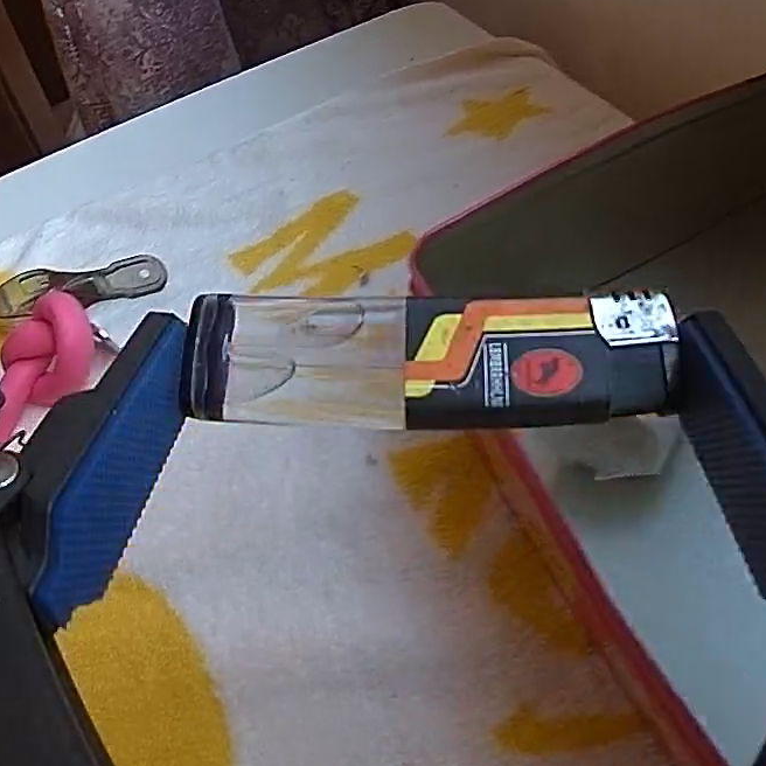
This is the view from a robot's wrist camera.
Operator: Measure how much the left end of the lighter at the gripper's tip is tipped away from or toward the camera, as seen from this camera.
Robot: away from the camera by 2 degrees
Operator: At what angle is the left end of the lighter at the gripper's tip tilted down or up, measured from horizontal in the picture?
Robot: up by 1 degree
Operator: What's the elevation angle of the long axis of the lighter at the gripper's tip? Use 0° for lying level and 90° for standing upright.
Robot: 14 degrees
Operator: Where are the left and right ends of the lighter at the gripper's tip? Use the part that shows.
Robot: x=186, y=353 and x=678, y=360
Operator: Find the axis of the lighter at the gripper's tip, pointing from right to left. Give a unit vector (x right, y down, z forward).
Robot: [-0.99, -0.03, 0.11]
